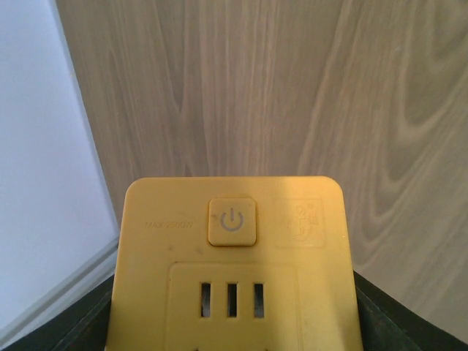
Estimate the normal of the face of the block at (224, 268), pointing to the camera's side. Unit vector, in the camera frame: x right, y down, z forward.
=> x=-0.02, y=-0.36, z=-0.93
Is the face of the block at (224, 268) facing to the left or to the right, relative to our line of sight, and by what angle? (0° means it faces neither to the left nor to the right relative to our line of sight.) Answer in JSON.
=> {"direction": "left", "degrees": 3}
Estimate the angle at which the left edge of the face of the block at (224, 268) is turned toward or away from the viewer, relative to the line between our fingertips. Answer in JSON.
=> {"direction": "away", "degrees": 1}
